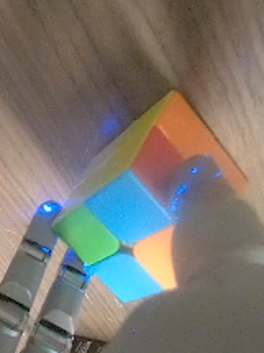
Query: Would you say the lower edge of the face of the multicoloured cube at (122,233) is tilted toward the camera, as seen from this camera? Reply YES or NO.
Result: NO
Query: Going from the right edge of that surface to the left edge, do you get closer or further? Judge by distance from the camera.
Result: Further
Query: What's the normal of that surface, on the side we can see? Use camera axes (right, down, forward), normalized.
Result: x=-0.23, y=0.54, z=-0.81
